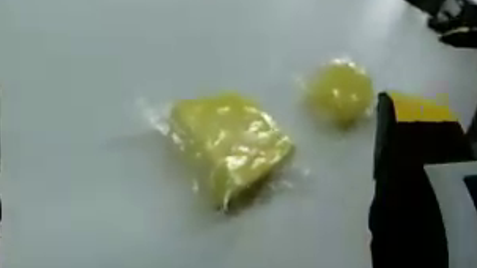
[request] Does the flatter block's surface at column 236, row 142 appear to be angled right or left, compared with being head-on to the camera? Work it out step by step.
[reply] Normal (right, down, forward): (0.36, -0.59, -0.72)
Result: Right
